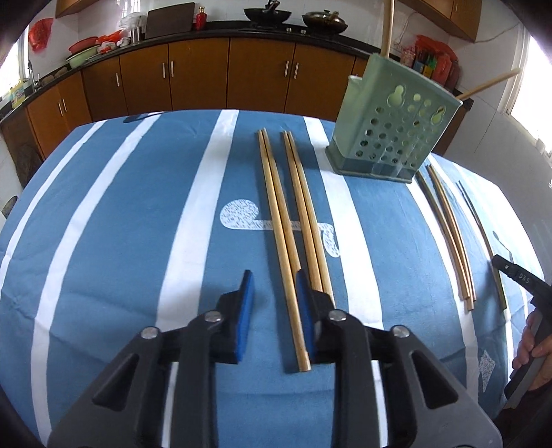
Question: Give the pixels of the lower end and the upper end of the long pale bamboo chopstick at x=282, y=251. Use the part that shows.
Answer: x=305, y=371 and x=259, y=130

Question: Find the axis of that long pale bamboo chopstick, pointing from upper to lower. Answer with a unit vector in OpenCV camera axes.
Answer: [0.15, 0.80, -0.59]

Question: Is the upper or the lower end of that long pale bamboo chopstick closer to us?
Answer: Lower.

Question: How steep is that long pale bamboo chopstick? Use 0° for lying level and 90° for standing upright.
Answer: 0°.

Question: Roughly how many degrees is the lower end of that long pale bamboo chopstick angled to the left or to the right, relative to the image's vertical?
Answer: 11° right.

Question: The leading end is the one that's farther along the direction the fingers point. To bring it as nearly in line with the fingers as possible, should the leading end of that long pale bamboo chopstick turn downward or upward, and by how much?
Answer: Turn it 38° down.

